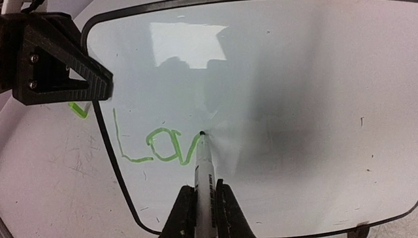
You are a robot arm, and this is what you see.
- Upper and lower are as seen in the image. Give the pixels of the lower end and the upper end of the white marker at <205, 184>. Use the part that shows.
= <206, 237> and <203, 131>
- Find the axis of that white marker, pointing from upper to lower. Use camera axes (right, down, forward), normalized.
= (0.04, 0.35, -0.93)
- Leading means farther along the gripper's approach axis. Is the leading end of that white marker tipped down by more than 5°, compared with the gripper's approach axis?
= yes
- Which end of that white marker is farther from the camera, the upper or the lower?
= upper
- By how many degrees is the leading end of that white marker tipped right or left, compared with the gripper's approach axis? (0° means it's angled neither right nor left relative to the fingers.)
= left by 1°
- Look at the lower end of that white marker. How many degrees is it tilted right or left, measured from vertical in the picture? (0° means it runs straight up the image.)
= right by 2°
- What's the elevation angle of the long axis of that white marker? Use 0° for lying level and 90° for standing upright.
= 39°
